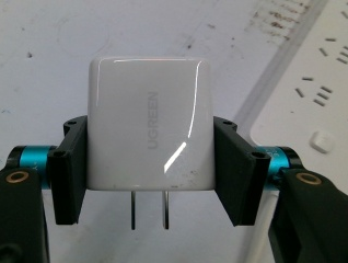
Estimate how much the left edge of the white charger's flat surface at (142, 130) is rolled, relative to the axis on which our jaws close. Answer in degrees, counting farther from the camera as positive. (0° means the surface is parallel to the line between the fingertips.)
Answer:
2
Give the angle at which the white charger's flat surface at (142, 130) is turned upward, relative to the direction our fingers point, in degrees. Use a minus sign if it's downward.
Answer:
22
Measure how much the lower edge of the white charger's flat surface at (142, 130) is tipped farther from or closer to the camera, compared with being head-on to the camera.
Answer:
5° closer to the camera
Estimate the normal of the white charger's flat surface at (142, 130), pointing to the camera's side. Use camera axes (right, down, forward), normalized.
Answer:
[0.17, -0.08, -0.98]
